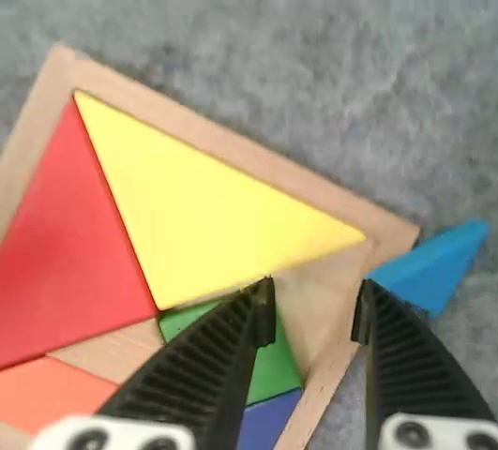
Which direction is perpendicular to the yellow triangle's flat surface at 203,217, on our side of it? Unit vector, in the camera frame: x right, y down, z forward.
(-0.03, 0.12, -0.99)
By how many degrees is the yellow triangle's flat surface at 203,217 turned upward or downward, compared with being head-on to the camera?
Downward by 6 degrees
